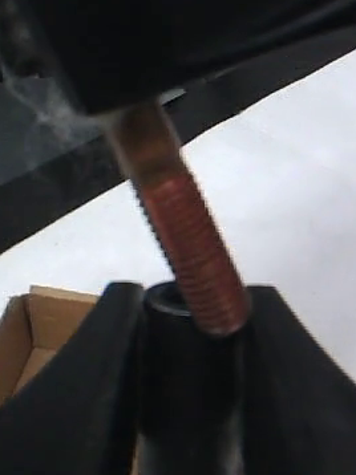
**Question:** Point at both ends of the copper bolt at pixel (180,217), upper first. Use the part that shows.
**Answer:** (132,105) and (230,333)

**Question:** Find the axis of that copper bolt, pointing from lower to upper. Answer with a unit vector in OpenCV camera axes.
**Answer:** x=-0.36, y=-0.82, z=-0.45

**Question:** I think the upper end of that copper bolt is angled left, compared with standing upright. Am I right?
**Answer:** Yes

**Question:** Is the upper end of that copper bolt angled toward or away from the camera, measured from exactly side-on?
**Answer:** Toward the camera

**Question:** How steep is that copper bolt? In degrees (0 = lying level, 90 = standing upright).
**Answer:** 63°

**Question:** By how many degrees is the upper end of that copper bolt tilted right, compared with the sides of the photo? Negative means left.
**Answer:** -23

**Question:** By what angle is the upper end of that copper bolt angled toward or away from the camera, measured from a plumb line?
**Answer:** Away from the camera by 17°

